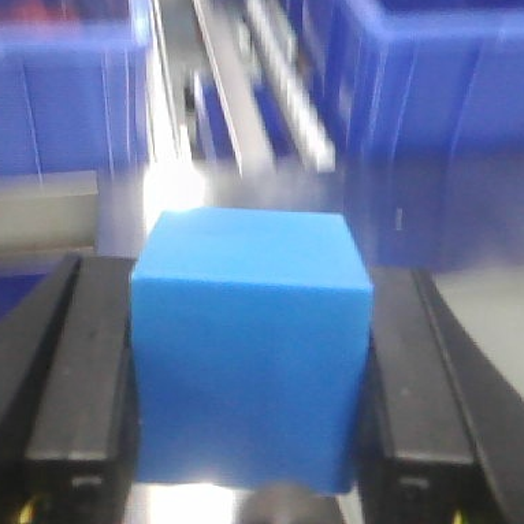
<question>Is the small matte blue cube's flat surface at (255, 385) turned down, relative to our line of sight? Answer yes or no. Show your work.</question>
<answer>Normal (right, down, forward): (0.01, 0.57, -0.82)
Result: yes</answer>
